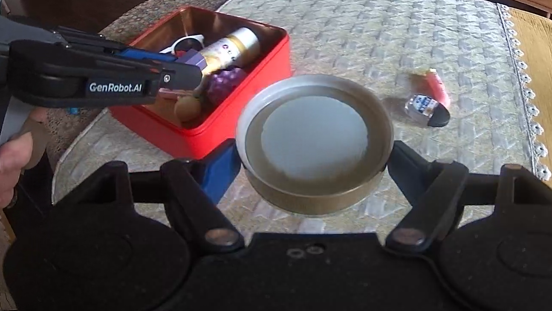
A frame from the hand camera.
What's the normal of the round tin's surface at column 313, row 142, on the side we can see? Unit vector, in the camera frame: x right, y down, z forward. [-0.14, -0.50, -0.86]
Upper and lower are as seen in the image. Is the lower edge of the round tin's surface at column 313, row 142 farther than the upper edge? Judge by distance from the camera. No
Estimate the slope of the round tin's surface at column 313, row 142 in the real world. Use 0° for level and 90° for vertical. 7°
